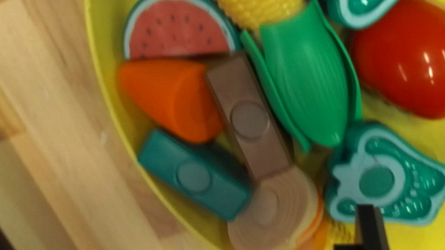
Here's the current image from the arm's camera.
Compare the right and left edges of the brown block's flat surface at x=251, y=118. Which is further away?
left
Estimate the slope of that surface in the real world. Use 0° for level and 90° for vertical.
5 degrees
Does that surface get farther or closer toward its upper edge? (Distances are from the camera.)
closer
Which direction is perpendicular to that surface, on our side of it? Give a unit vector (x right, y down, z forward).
[-0.28, 0.20, -0.94]
